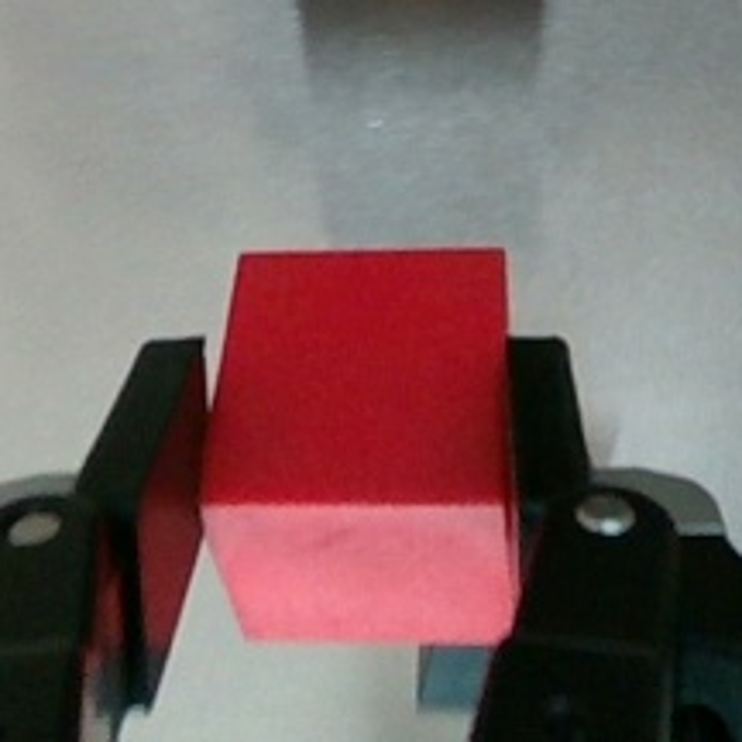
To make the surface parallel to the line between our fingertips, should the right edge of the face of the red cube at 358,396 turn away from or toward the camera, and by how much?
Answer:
turn it 3° away from the camera
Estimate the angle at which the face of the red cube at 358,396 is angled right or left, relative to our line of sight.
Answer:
7° left
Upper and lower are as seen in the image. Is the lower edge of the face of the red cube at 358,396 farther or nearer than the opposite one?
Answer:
nearer
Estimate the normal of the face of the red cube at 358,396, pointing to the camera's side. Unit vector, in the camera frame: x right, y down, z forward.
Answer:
x=-0.10, y=-0.57, z=-0.82
